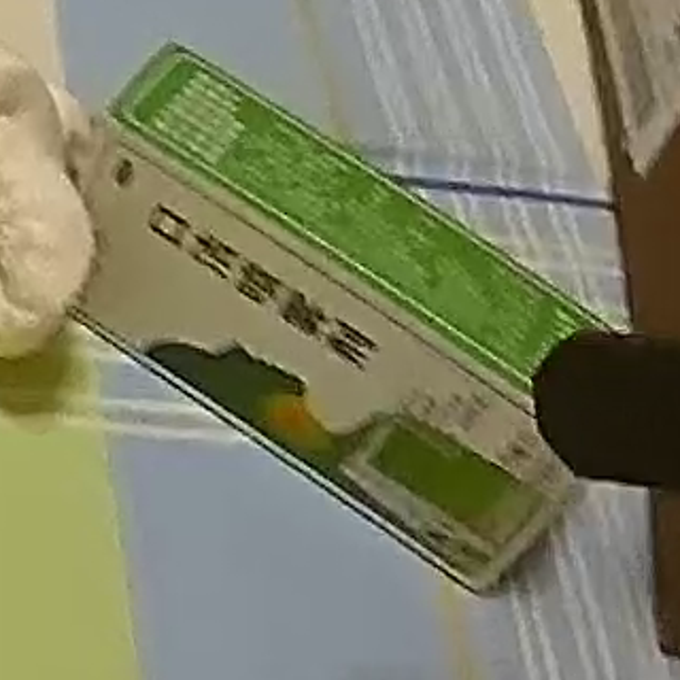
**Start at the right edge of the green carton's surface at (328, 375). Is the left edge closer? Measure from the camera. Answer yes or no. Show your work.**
Normal (right, down, forward): x=-0.38, y=0.60, z=-0.70
Result: No

